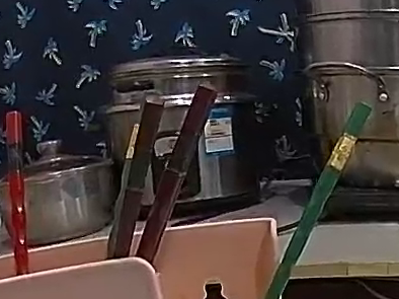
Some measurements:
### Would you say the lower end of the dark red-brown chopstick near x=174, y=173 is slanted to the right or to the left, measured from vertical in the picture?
left

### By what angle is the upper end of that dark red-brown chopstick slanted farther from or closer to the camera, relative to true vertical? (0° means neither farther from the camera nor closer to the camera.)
6° closer

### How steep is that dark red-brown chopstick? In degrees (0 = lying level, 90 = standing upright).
64°

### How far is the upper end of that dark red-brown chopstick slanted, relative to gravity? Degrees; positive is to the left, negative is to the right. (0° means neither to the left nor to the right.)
-26

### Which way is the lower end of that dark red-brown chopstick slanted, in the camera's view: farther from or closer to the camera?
farther

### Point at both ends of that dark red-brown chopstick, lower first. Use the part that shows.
x=144, y=260 and x=208, y=86

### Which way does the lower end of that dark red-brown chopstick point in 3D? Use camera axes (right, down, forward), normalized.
[-0.33, 0.93, 0.14]

